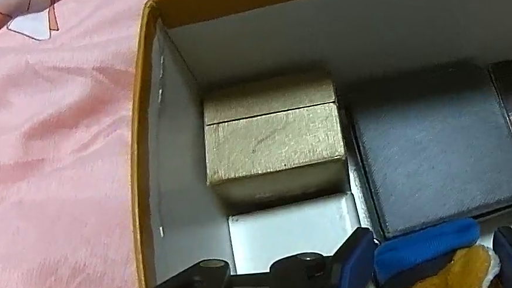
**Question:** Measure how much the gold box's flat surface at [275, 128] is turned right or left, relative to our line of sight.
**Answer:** Left by 10°.

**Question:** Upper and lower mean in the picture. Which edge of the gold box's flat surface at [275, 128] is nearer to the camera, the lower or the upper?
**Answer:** The lower edge.

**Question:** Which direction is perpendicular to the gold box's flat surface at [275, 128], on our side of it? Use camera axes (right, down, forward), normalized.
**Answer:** x=-0.20, y=-0.34, z=-0.92

